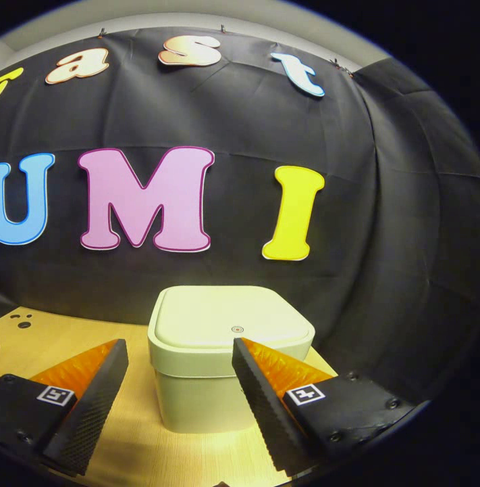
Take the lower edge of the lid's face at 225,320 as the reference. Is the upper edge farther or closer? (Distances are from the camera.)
farther
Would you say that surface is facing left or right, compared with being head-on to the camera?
right
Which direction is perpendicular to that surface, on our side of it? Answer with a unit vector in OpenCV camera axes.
(0.08, -0.99, -0.14)
